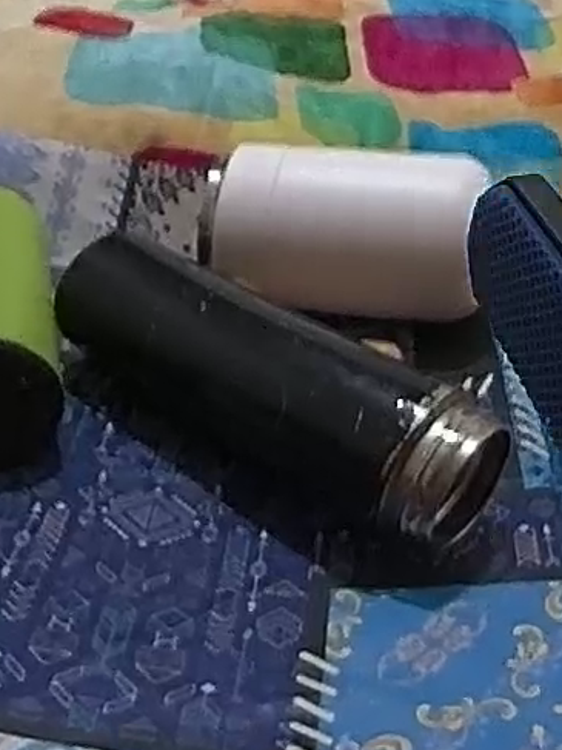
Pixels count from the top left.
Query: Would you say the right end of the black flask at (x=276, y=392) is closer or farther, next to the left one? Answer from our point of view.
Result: closer
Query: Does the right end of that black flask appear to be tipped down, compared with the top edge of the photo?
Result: yes
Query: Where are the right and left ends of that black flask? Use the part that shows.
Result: (x=489, y=500) and (x=67, y=270)
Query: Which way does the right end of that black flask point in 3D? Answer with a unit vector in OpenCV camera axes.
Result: x=0.75, y=0.42, z=-0.51
